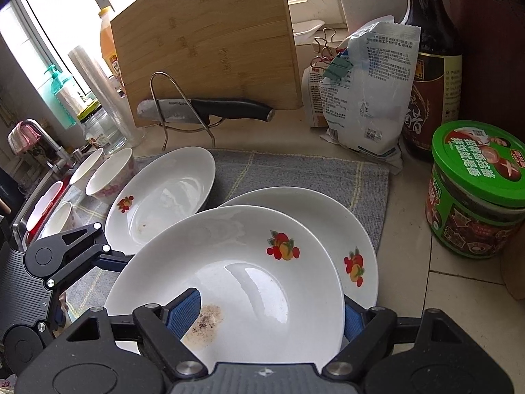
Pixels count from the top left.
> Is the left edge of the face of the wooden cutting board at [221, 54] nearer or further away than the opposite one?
further away
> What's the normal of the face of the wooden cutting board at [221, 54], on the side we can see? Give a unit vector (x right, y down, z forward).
(-0.48, 0.49, -0.73)
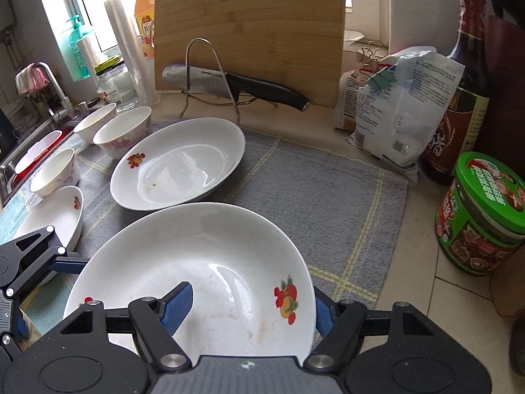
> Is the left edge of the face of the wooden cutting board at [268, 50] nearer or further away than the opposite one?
further away
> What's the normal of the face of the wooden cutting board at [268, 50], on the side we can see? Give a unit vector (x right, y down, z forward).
(-0.51, 0.39, -0.77)
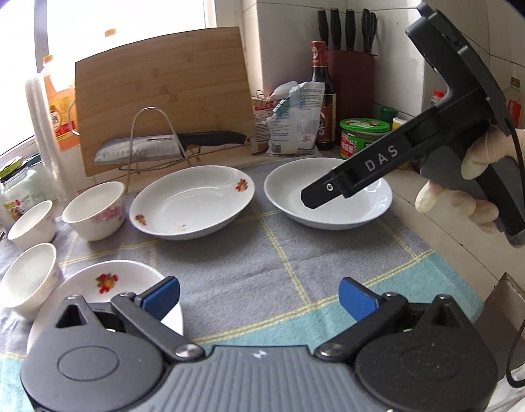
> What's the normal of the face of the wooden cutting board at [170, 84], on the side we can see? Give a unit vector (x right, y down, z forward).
(0.30, 0.21, -0.93)
